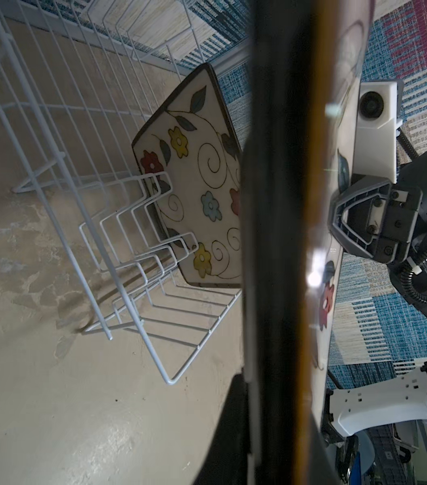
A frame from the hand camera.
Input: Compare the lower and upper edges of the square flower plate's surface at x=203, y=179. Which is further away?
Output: Lower
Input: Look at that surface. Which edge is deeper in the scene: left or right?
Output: Left
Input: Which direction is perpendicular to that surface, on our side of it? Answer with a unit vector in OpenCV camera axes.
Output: (-0.77, 0.38, -0.51)
